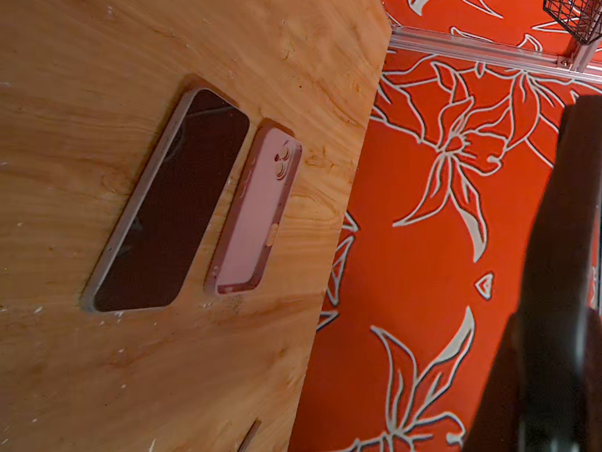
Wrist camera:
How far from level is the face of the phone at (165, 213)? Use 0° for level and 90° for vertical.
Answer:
2°
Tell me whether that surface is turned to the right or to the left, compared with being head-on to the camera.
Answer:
Right
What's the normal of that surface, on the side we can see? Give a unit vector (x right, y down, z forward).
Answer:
(0.88, 0.20, -0.43)
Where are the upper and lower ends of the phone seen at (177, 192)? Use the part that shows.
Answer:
(223, 92) and (122, 312)
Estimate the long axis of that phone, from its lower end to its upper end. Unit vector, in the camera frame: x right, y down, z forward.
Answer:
(0.24, -0.97, 0.03)
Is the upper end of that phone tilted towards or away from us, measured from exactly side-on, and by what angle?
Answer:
3° away
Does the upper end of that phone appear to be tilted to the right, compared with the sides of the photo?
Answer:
Yes
